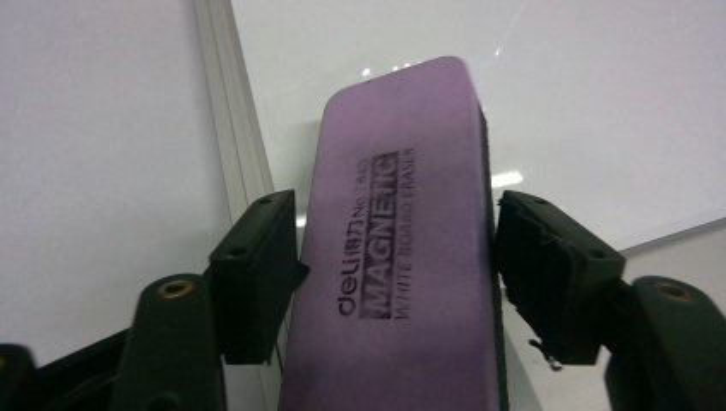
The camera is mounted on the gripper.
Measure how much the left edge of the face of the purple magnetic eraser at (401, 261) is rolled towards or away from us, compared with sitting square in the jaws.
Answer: 25° away
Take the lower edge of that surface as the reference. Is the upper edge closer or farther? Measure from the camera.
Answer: farther
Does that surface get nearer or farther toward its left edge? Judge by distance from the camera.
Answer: farther
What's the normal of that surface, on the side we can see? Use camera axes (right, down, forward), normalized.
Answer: x=-0.42, y=-0.41, z=-0.81
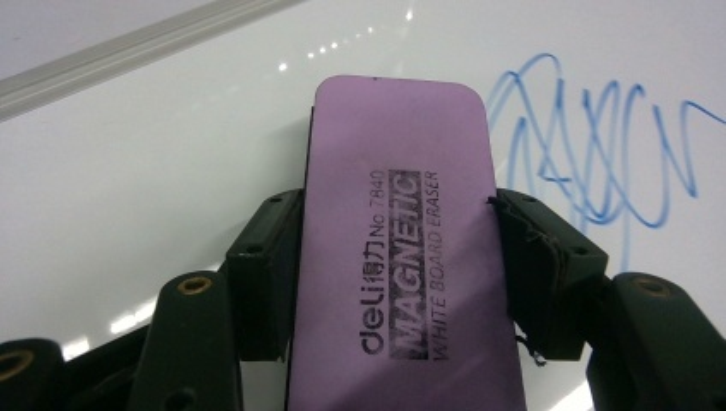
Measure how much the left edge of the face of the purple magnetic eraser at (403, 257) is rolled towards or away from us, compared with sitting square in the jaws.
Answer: 3° towards
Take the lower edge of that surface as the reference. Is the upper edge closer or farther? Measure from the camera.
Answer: farther
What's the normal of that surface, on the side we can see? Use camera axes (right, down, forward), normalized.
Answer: x=0.06, y=-0.38, z=-0.92
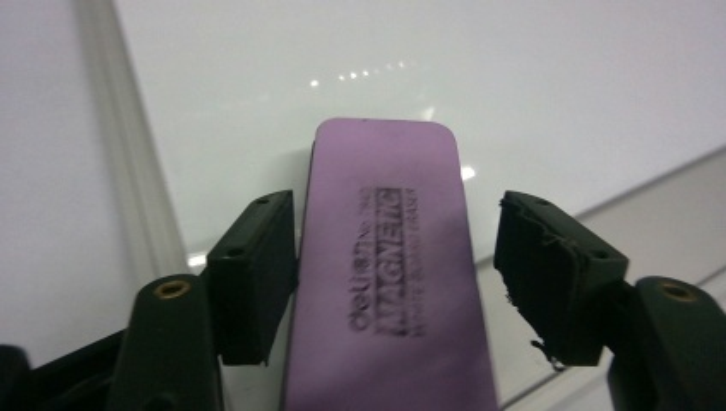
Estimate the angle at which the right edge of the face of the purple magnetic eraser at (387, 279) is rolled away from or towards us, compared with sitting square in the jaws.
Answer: 3° away
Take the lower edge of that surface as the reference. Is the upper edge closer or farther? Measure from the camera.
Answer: farther
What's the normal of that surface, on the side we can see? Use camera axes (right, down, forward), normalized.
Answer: x=0.04, y=-0.53, z=-0.85
